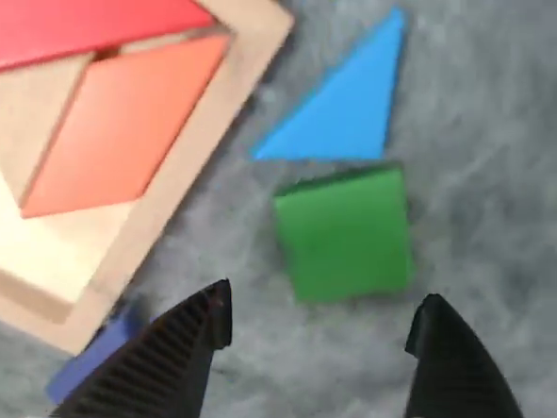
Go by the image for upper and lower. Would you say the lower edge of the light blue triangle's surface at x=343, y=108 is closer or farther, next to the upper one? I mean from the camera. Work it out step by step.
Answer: Normal (right, down, forward): (0.02, 0.40, -0.91)
Result: farther
